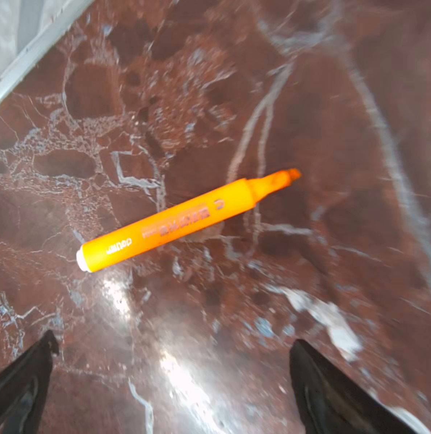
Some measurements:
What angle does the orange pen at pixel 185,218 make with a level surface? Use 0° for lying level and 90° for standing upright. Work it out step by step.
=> Ends: right 299,169; left 78,265
Axis, left to right (right, down, forward): x=0.92, y=-0.38, z=0.07
Up: x=0.06, y=0.01, z=-1.00
Result: 1 deg.
